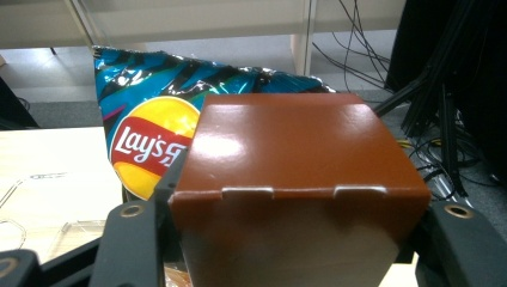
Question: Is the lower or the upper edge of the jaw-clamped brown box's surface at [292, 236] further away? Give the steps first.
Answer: Normal (right, down, forward): [0.03, 0.53, -0.85]
Result: lower

